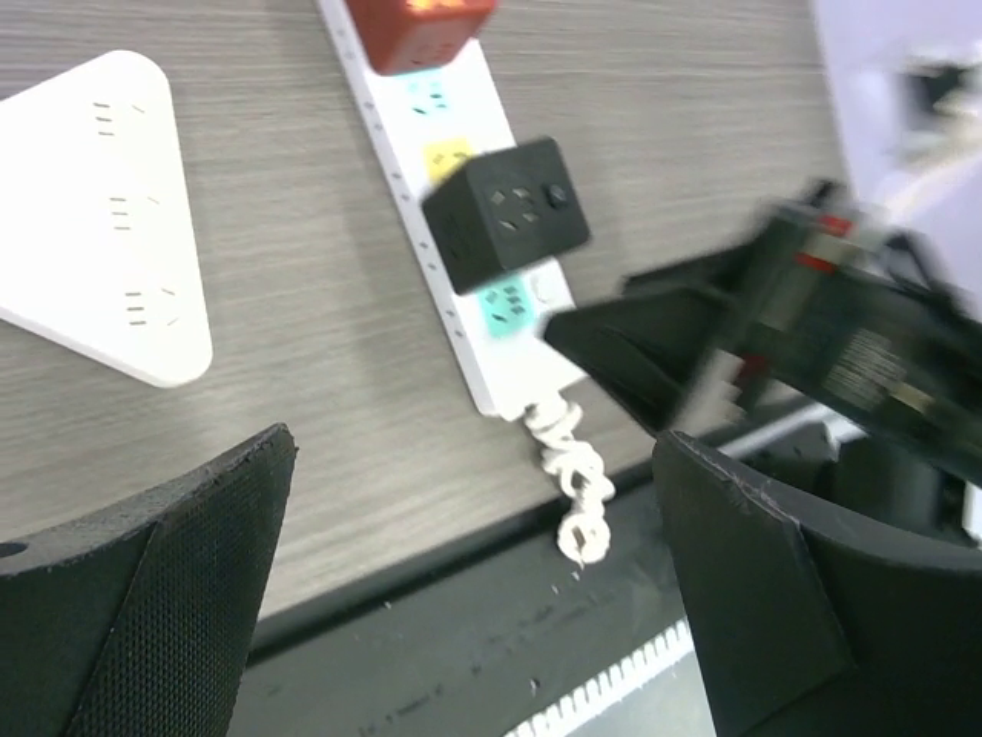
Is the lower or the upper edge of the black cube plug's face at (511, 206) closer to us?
lower
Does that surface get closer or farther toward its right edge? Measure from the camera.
farther
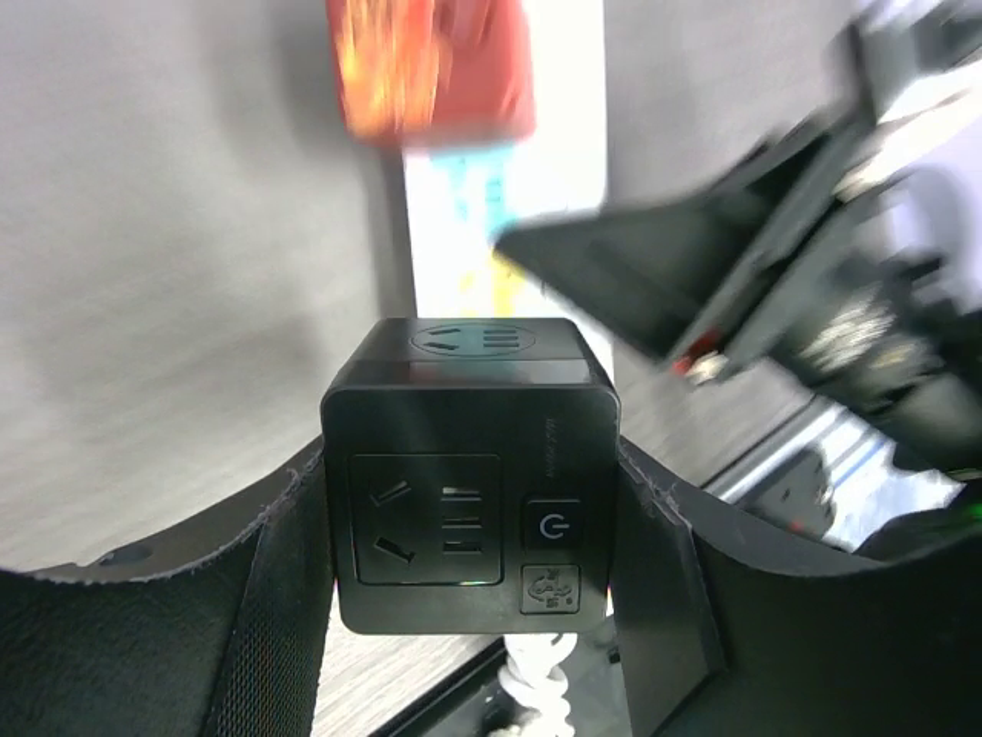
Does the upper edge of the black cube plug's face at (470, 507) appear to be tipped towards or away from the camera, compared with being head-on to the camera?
towards
